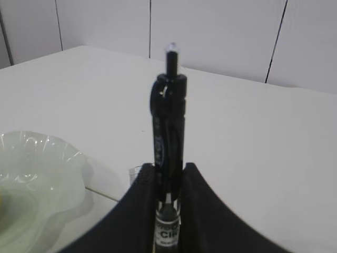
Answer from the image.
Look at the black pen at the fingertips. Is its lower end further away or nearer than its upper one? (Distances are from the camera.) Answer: Further away.
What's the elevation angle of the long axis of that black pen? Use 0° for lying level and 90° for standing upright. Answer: 82°.
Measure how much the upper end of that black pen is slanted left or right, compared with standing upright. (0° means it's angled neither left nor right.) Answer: Left by 2°.
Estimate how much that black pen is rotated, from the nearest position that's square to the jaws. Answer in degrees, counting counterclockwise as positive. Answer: 0
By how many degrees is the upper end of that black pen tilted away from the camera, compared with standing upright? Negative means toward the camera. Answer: 7
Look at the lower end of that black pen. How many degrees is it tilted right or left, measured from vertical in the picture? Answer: 0°.
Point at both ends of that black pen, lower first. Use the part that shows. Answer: [167, 252] and [169, 43]
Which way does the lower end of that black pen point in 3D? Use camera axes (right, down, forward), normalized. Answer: (-0.01, 0.92, 0.40)
